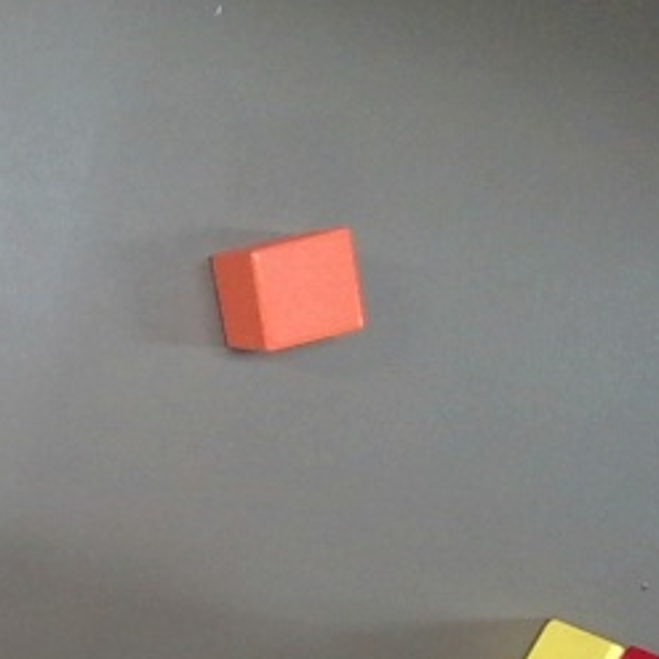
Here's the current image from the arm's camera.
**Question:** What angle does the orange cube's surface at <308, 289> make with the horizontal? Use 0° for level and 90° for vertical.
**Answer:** 1°

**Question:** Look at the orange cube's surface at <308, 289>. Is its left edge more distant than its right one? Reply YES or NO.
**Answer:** NO

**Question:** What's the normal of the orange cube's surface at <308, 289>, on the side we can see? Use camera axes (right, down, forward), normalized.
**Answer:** (0.47, 0.03, -0.88)

